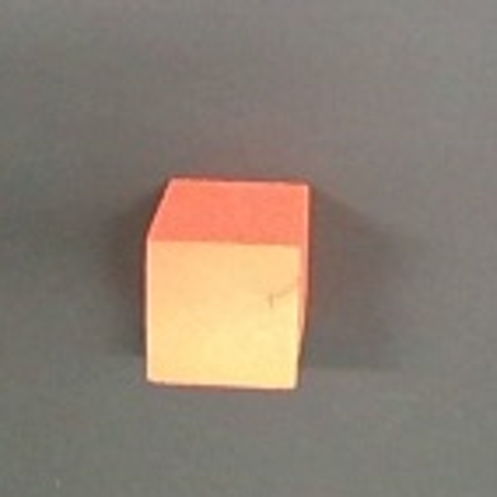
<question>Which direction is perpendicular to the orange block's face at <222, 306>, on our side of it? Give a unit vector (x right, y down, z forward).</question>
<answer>[-0.07, 0.41, -0.91]</answer>
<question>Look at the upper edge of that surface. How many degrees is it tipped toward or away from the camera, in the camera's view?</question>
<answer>Toward by 27°.</answer>
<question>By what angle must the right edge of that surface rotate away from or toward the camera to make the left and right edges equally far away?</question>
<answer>Turn it away from the camera by 5°.</answer>
